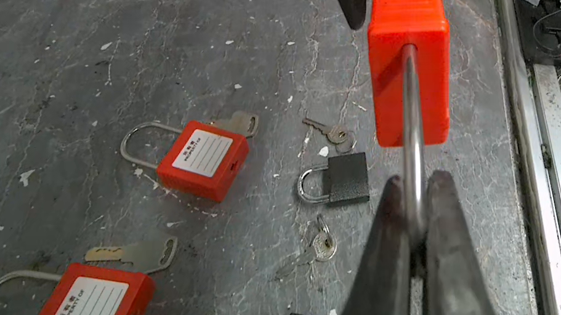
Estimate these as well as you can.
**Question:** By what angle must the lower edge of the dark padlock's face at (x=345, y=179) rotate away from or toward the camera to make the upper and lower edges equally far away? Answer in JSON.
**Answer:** {"turn": "away", "degrees": 25}

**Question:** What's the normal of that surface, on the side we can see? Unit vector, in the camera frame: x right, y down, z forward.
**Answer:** (-0.16, -0.47, -0.87)

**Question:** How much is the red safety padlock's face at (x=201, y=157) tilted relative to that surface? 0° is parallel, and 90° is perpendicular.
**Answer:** 2°

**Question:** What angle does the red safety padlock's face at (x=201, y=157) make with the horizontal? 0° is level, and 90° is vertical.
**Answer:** 1°

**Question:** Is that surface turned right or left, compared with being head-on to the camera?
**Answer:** left

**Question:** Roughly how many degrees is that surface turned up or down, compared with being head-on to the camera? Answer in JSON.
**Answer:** {"direction": "up", "degrees": 30}

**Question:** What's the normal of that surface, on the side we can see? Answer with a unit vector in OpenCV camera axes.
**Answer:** (-0.13, -0.47, -0.88)

